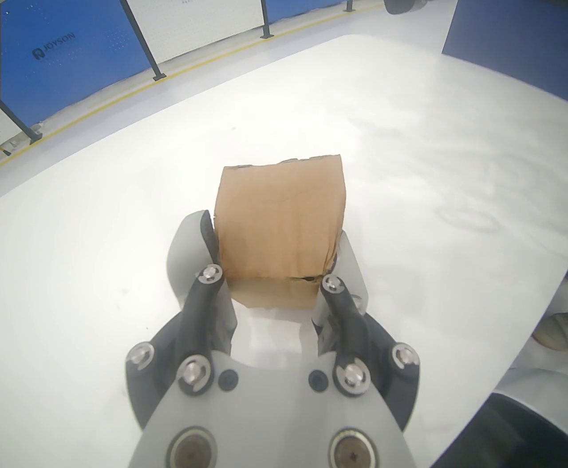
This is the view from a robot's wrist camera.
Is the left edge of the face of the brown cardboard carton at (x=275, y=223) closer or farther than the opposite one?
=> farther
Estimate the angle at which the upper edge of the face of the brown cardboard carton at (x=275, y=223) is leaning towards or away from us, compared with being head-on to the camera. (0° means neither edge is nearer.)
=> 29 degrees away from us
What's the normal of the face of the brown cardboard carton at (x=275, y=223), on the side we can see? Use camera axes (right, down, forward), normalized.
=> (-0.12, -0.43, -0.90)
